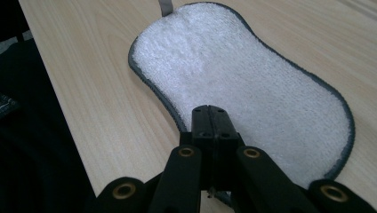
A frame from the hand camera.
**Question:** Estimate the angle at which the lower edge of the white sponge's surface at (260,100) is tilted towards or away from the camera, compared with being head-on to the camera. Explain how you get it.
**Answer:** Normal (right, down, forward): (-0.18, -0.34, -0.92)
Result: 22 degrees towards.

